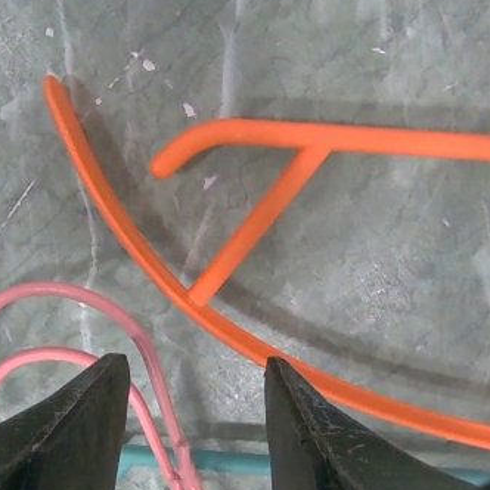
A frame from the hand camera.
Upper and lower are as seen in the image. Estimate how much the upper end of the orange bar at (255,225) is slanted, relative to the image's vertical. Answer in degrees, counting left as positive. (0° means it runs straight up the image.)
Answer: -39
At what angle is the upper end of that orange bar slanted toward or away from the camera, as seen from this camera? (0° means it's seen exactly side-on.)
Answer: 12 deg toward
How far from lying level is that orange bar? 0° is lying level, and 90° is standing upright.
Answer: 0 deg
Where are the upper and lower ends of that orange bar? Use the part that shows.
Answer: (321,145) and (193,302)
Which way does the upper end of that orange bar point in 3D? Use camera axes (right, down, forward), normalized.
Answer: (0.61, -0.75, -0.24)
